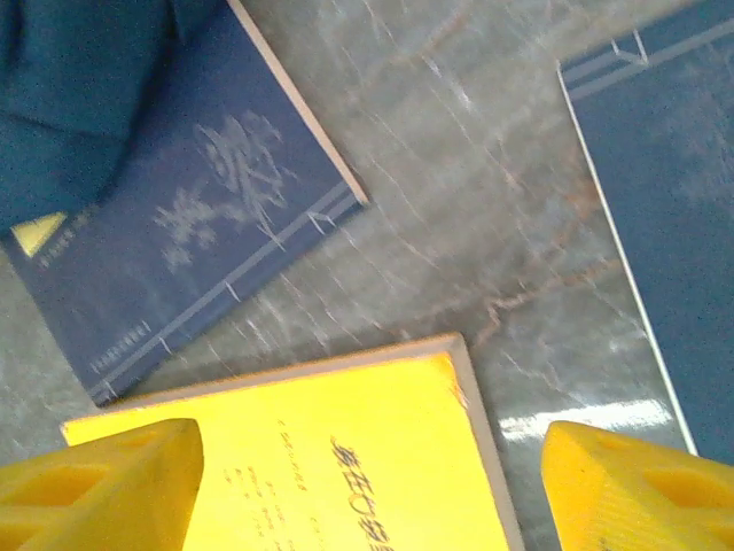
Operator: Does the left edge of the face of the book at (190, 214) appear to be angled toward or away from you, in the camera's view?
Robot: away
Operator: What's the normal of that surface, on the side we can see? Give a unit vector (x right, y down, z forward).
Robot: [-0.38, 0.14, -0.91]
